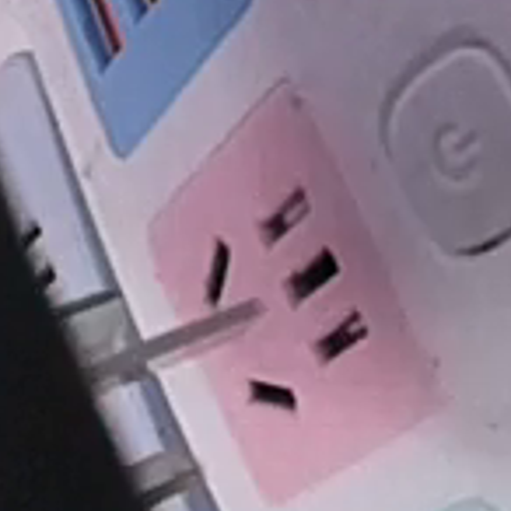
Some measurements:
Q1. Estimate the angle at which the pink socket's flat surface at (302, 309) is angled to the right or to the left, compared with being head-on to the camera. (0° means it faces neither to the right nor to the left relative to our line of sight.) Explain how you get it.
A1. Normal (right, down, forward): [-0.79, 0.20, -0.58]
Result: 52° left

